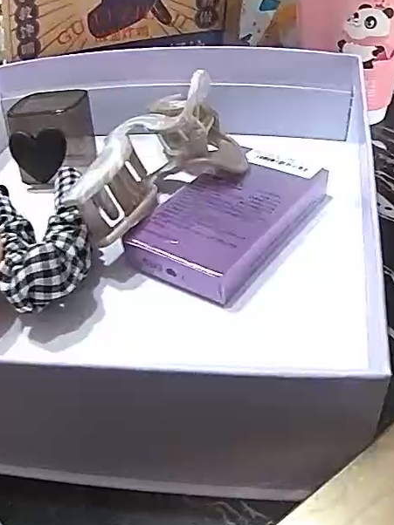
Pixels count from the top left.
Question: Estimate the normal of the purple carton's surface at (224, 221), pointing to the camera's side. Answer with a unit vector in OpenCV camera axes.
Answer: [-0.06, -0.75, -0.66]

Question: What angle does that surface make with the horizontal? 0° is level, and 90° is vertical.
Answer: 2 deg

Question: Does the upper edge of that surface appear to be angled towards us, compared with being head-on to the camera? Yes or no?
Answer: no

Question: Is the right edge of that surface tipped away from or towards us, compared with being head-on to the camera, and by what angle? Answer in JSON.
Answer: {"direction": "towards", "degrees": 1}

